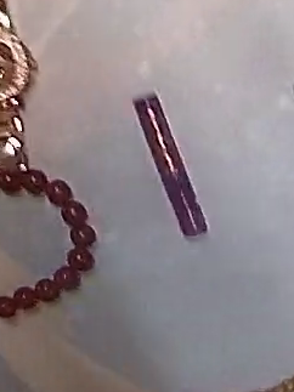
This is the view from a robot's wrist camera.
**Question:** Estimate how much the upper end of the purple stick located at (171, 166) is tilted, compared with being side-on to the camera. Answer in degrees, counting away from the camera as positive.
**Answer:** -4

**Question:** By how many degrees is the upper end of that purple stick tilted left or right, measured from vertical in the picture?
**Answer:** 21° left

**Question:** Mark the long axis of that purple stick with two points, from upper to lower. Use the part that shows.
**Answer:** (144, 95) and (199, 237)

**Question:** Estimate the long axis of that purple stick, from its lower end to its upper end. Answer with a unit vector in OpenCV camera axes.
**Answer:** [-0.34, -0.94, -0.09]

